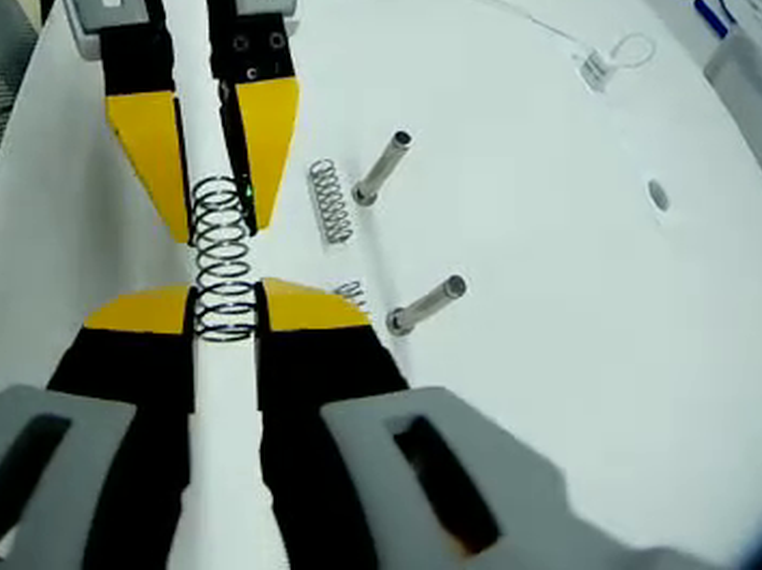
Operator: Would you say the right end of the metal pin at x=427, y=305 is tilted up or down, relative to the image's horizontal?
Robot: up
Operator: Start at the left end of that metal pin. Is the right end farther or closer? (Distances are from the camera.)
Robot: closer
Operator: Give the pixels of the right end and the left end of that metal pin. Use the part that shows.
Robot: x=465, y=280 and x=388, y=329
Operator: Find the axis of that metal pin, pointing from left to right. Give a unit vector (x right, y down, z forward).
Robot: (0.42, -0.34, -0.84)
